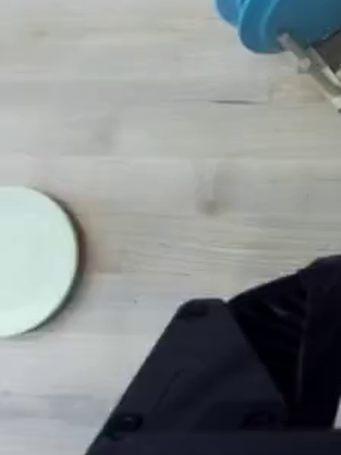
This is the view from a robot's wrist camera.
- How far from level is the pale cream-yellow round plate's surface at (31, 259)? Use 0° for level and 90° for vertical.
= 1 deg
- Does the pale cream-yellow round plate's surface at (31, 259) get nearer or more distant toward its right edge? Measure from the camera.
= Nearer
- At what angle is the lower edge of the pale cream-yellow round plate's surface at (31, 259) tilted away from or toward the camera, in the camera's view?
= 3 deg toward the camera
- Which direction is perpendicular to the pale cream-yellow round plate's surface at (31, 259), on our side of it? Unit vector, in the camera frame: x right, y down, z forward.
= (-0.56, -0.08, -0.82)
